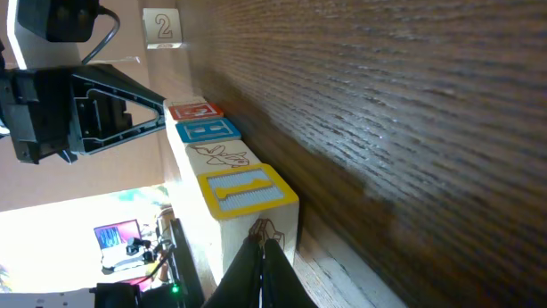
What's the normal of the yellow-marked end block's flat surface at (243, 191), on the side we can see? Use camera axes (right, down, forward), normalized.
x=0.02, y=-0.88, z=-0.48

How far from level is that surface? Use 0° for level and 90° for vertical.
88 degrees.

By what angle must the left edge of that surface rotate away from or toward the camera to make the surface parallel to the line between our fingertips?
0 degrees.

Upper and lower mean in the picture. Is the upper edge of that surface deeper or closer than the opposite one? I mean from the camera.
Deeper.

